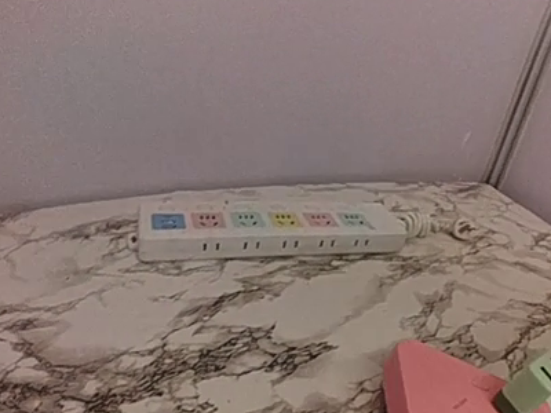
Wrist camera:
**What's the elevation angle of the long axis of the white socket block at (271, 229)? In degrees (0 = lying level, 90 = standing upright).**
0°.

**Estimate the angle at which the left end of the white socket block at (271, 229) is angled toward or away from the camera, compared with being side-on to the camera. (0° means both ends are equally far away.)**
Toward by 18°.

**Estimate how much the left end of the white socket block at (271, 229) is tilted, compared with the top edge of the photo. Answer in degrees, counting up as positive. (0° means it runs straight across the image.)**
-1

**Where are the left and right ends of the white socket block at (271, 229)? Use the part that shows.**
(138, 235) and (405, 228)

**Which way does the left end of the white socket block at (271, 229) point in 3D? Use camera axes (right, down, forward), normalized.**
x=-0.96, y=-0.01, z=-0.30

